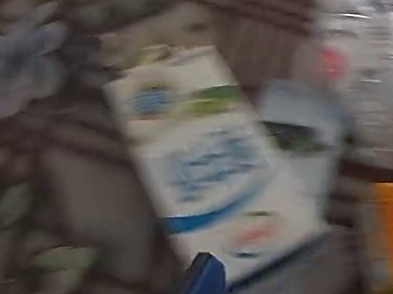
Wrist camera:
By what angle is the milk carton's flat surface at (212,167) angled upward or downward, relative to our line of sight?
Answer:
30 degrees up.
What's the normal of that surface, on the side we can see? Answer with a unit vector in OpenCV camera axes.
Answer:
(-0.11, -0.53, -0.84)
